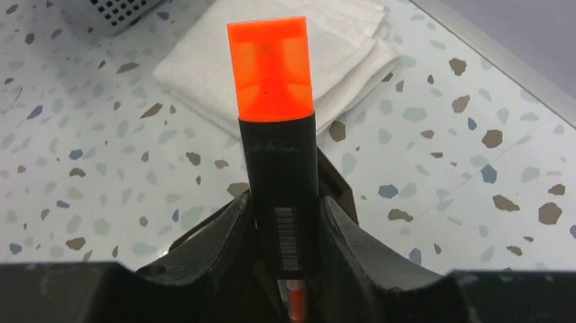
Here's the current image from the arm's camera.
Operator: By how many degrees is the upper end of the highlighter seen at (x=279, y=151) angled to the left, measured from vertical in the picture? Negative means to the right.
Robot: 6
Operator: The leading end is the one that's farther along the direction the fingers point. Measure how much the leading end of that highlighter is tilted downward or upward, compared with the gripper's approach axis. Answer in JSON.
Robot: {"direction": "up", "degrees": 60}
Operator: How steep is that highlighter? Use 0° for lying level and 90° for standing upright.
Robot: 43°
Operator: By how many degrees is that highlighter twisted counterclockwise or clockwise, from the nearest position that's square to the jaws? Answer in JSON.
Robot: {"direction": "CCW", "degrees": 6}
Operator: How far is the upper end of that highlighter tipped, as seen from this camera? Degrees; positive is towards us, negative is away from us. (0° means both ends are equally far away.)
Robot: 21
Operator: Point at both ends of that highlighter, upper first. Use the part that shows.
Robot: (x=266, y=20) and (x=292, y=280)
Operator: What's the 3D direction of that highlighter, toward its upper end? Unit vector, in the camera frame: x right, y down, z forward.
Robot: [-0.09, -0.94, -0.34]
